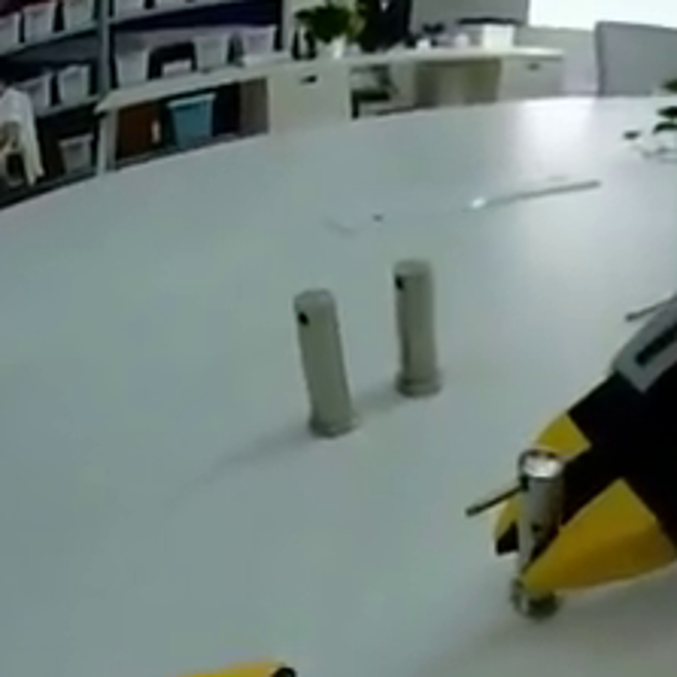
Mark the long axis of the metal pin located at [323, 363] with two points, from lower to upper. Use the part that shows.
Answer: [337, 435] and [312, 290]
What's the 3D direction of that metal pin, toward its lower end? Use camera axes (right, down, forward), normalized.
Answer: [0.14, 0.89, 0.44]
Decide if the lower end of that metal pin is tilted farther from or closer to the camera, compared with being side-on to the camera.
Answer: farther
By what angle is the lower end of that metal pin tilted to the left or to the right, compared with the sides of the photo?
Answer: right by 10 degrees
